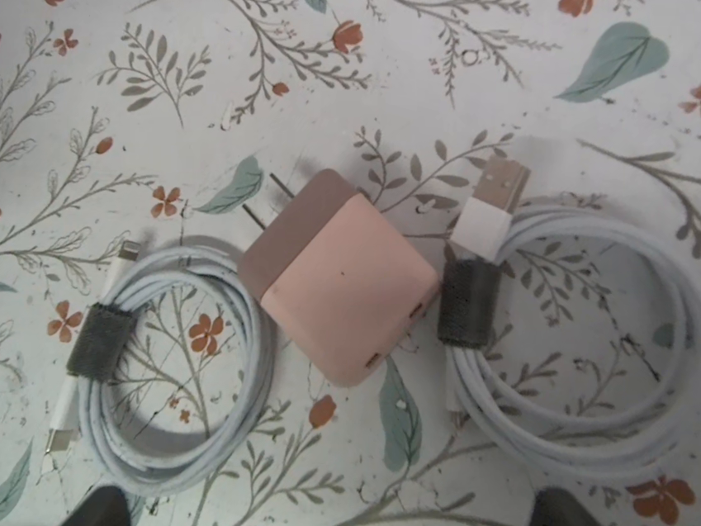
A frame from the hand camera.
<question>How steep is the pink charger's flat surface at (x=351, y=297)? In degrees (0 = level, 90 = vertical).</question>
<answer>13°</answer>
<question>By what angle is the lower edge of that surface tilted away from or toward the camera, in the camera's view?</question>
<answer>3° toward</answer>
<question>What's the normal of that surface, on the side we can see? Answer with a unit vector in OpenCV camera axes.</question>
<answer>(-0.04, -0.11, -0.99)</answer>
